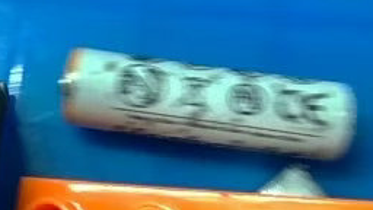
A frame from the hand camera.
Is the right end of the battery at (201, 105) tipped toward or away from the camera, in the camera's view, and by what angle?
8 degrees away from the camera
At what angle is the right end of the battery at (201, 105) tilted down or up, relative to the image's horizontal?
9 degrees down
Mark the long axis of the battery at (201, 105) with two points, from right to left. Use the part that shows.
(355, 128) and (58, 83)
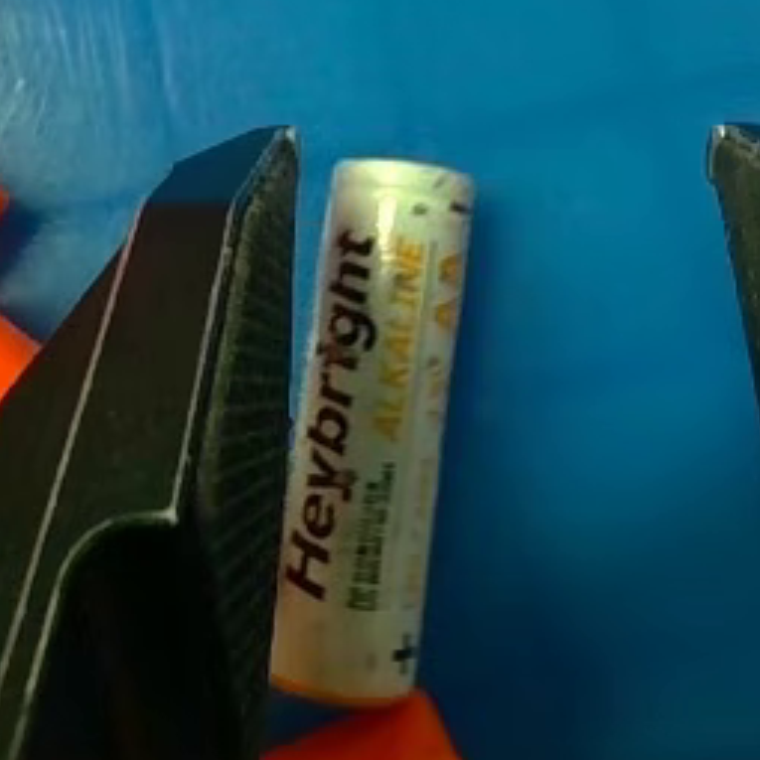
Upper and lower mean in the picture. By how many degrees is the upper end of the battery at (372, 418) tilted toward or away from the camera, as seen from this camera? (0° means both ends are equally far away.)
4 degrees toward the camera
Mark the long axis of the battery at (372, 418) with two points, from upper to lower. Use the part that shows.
(407, 161) and (333, 703)
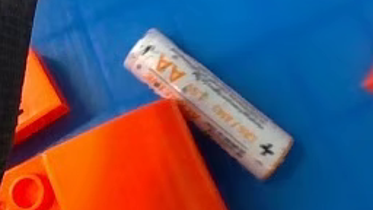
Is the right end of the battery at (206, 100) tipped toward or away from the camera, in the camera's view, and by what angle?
3 degrees away from the camera
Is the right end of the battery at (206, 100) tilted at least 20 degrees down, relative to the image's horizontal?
Yes
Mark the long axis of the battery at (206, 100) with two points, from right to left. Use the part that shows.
(282, 162) and (136, 42)
